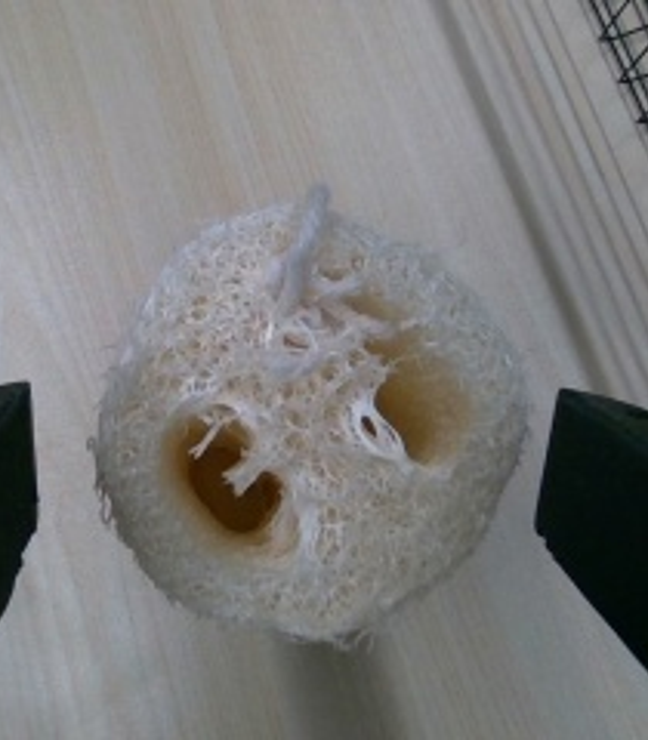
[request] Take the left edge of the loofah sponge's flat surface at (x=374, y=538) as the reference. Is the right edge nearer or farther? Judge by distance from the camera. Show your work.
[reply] Normal (right, down, forward): x=0.12, y=0.04, z=-0.99
Result: Farther
